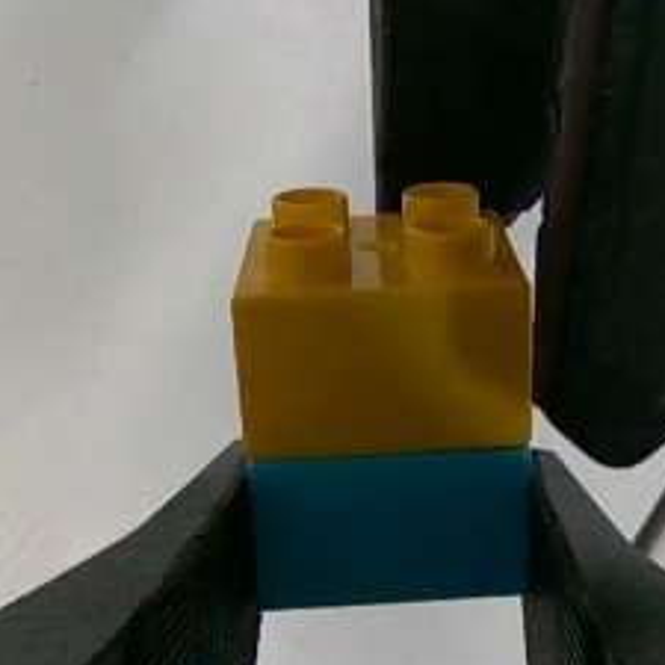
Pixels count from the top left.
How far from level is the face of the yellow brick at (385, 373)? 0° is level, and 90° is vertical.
28 degrees
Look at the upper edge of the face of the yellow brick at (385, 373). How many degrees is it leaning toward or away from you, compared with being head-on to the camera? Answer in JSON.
{"direction": "toward", "degrees": 23}
